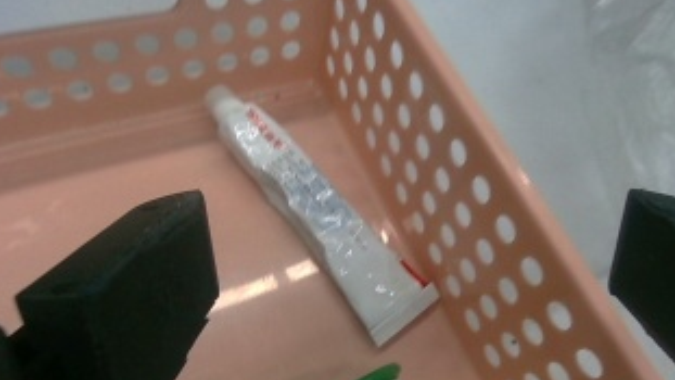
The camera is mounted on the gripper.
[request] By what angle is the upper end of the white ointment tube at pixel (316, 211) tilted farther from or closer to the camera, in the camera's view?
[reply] 18° farther.
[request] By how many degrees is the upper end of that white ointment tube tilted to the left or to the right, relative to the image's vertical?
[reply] 39° left.
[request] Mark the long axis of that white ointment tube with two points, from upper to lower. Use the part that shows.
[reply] (215, 88) and (408, 323)
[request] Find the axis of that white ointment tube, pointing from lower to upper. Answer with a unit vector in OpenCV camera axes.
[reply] [-0.61, -0.74, 0.28]
